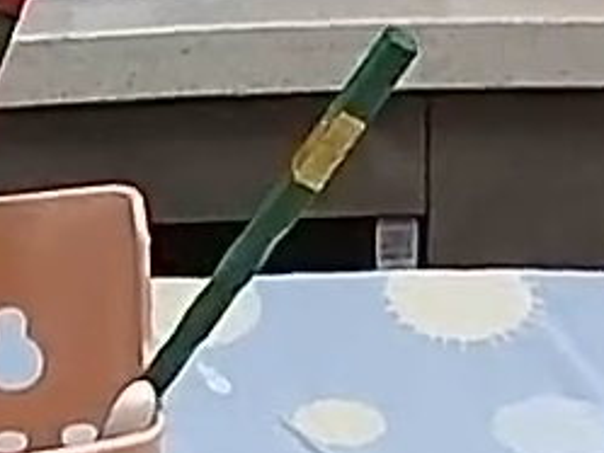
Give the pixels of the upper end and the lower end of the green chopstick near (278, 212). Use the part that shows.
(408, 35) and (147, 388)
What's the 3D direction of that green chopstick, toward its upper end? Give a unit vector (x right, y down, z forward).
[0.53, -0.70, -0.47]
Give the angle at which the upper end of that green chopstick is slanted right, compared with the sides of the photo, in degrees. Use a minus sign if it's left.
36
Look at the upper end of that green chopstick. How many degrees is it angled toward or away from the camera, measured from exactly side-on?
toward by 29 deg
